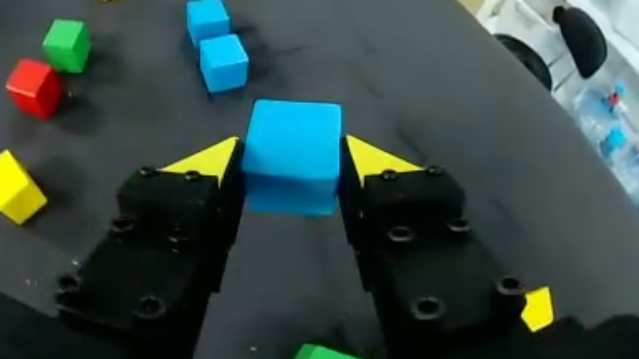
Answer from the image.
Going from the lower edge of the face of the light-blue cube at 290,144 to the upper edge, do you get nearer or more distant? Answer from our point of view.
more distant
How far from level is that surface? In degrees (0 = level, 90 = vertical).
16 deg
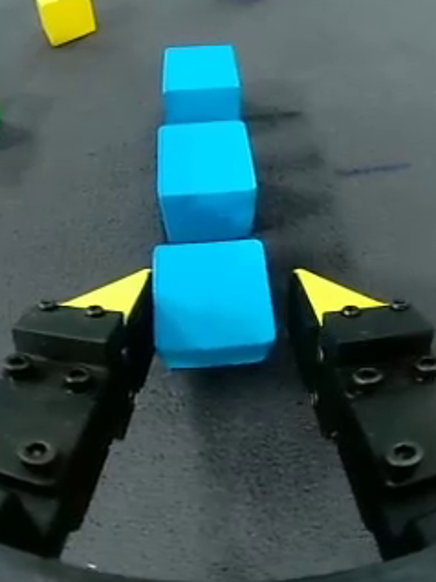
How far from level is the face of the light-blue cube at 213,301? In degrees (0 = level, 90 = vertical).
1 deg
